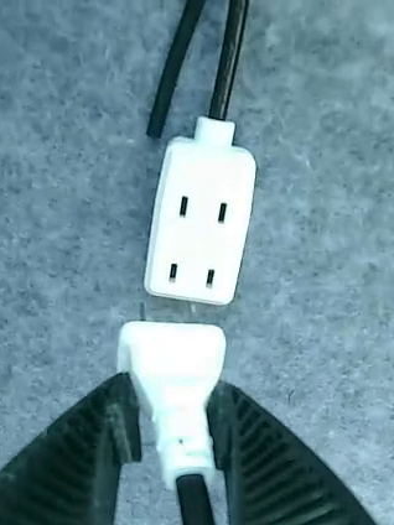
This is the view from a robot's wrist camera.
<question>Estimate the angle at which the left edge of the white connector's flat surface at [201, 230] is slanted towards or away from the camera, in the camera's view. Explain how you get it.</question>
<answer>Normal (right, down, forward): [0.02, 0.29, -0.96]
Result: 2° towards</answer>
